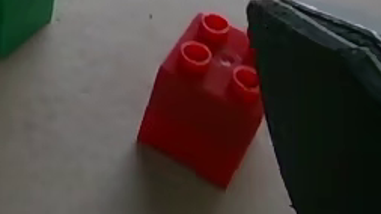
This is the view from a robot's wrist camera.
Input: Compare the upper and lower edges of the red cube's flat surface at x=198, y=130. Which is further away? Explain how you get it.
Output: Normal (right, down, forward): [-0.39, 0.66, -0.64]
Result: lower
